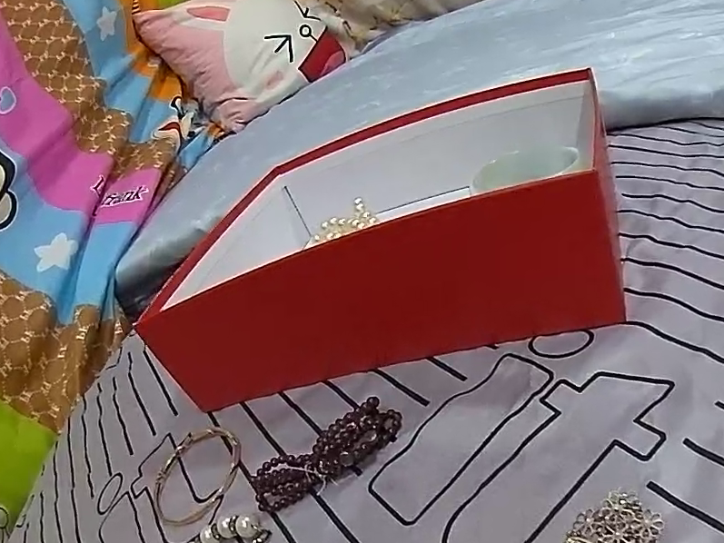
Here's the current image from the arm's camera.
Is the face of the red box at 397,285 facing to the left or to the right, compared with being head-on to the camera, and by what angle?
16° to the left.
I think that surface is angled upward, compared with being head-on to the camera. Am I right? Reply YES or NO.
NO
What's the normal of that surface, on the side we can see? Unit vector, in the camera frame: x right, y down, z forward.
[-0.27, 0.57, -0.78]
